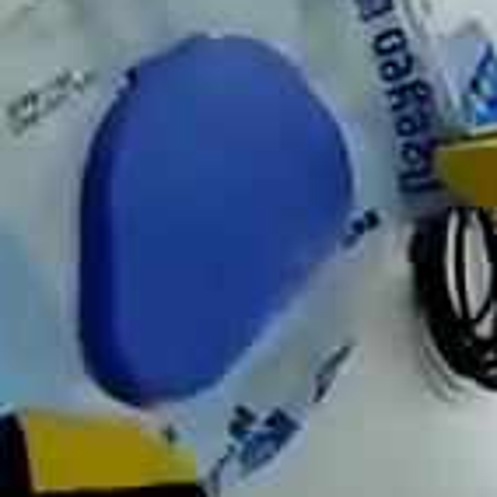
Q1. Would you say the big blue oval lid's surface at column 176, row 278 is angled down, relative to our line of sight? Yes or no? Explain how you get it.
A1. Normal (right, down, forward): x=0.75, y=-0.23, z=-0.61
Result: No

